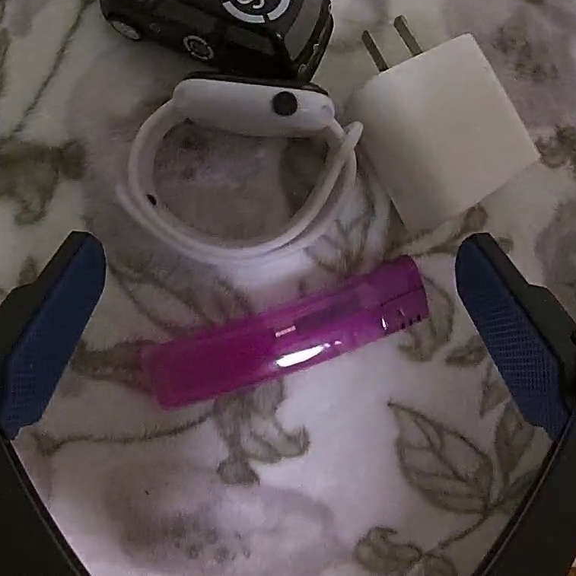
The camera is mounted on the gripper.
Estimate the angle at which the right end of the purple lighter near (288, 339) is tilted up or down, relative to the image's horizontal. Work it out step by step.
Ends: right (424, 284); left (146, 381)
Result: Up by 19°.
